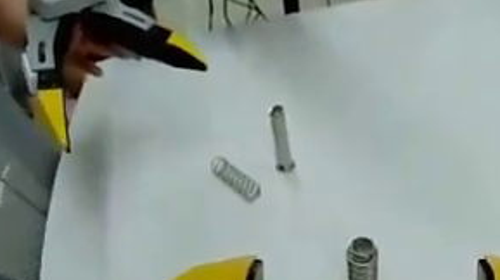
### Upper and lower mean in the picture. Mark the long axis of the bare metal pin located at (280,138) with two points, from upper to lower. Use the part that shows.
(274,104) and (286,172)

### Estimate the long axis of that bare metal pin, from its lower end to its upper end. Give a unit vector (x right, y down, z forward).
x=-0.18, y=-0.78, z=-0.59

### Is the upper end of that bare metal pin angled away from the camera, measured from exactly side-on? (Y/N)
N

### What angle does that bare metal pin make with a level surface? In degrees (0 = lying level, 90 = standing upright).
88 deg

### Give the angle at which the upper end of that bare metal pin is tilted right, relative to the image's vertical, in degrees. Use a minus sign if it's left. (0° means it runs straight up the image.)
-10

